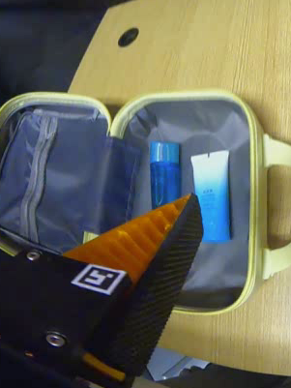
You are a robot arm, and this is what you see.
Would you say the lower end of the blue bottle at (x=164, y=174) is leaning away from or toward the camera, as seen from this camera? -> toward the camera
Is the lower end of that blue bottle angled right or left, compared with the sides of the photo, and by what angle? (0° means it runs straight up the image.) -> right by 1 degree
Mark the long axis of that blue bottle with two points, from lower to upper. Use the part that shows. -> (x=166, y=207) and (x=164, y=141)
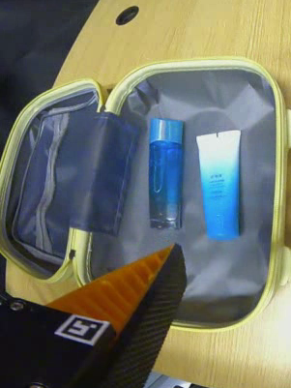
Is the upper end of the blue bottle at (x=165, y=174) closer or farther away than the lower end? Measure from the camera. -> farther away
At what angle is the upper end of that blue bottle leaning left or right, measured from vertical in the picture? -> left by 1 degree
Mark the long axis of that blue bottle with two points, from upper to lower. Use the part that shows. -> (x=166, y=118) and (x=168, y=229)
